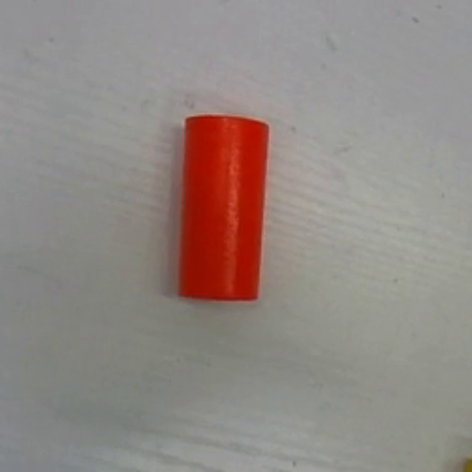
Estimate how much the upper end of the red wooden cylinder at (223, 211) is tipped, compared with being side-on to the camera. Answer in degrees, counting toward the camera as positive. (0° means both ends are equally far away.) -1
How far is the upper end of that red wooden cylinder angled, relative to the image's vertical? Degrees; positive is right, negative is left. 2
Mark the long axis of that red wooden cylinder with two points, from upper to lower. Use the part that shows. (226, 115) and (220, 300)
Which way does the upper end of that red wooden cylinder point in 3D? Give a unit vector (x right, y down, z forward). [0.05, -1.00, -0.01]
